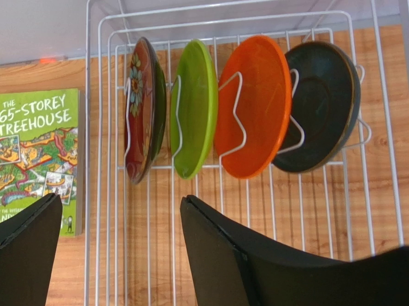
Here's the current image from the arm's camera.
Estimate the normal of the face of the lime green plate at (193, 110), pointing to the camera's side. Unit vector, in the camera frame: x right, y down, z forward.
[-0.92, -0.03, -0.39]

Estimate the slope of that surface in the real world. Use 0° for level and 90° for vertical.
74 degrees.

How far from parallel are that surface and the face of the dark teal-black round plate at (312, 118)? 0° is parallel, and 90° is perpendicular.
12 degrees.

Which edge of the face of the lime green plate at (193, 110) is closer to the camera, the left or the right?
The right edge.

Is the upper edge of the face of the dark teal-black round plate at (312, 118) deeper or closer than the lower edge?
Deeper.

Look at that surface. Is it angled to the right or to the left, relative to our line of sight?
To the left.

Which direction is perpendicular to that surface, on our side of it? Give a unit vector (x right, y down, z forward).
[-0.82, -0.10, -0.56]

